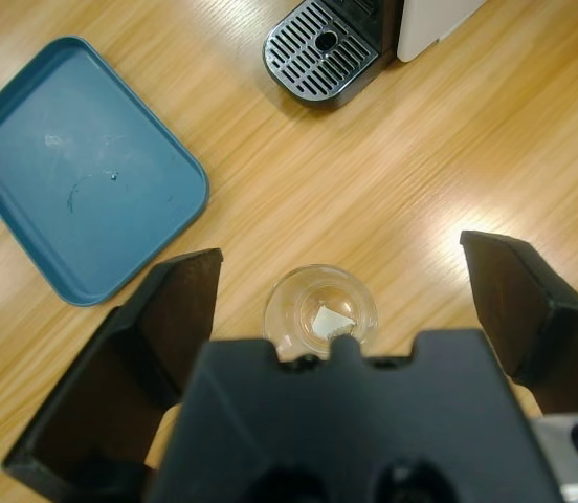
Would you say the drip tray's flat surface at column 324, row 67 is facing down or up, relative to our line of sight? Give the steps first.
Normal (right, down, forward): (-0.22, -0.10, -0.97)
Result: up
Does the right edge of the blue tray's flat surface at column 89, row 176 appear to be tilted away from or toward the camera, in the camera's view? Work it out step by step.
Normal (right, down, forward): (-0.22, -0.12, -0.97)
Result: toward
